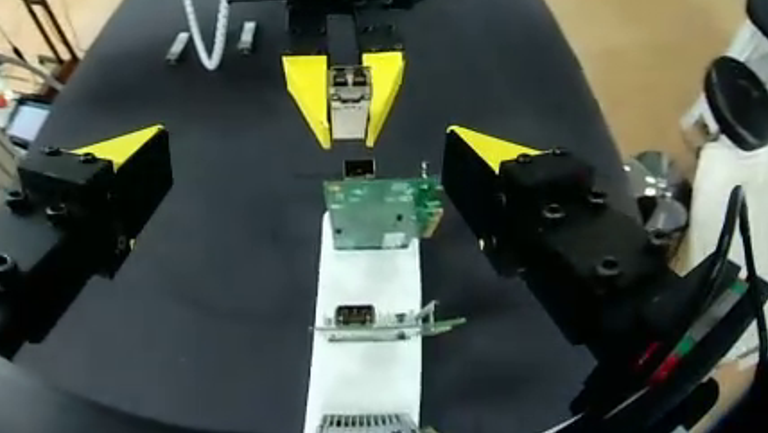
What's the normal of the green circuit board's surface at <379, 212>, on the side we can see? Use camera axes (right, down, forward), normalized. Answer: (0.06, 0.93, -0.35)
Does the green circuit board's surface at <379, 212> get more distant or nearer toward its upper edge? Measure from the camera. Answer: nearer
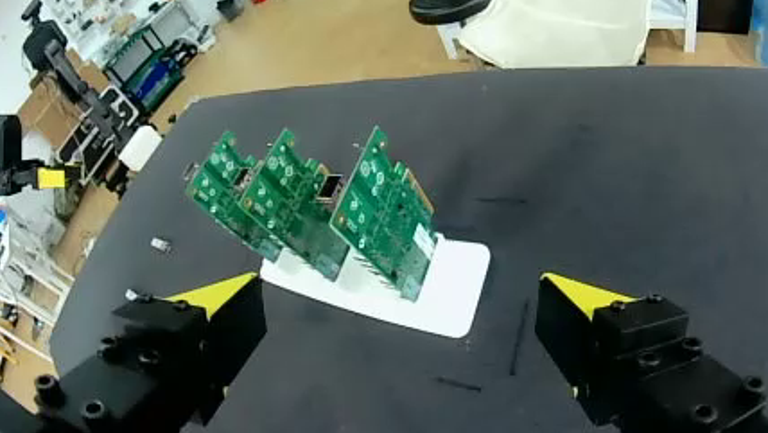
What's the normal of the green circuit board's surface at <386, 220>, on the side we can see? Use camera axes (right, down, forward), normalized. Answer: (0.82, 0.19, -0.55)
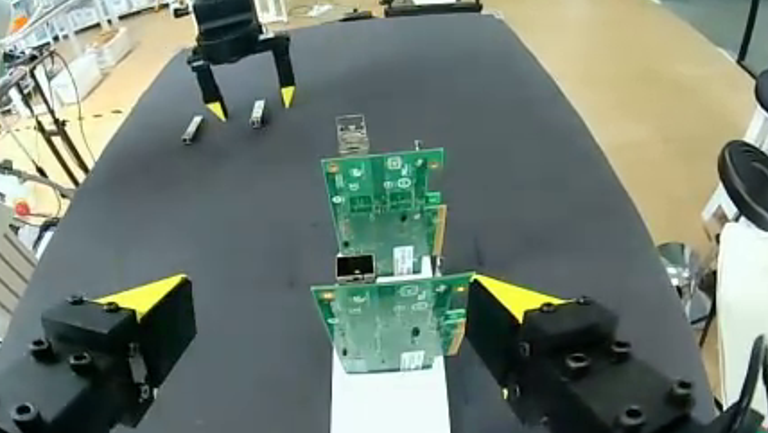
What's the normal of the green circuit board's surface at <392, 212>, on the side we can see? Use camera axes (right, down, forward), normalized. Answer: (0.12, 0.79, -0.60)
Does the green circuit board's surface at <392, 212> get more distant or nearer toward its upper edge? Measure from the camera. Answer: nearer
